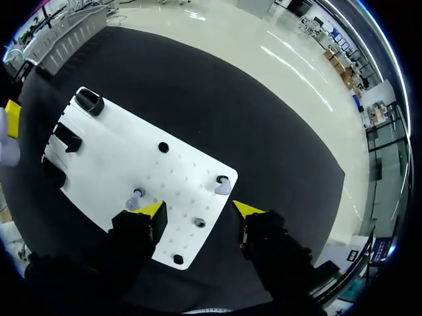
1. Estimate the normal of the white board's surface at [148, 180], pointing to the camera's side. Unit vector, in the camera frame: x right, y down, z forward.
[0.25, -0.15, -0.96]
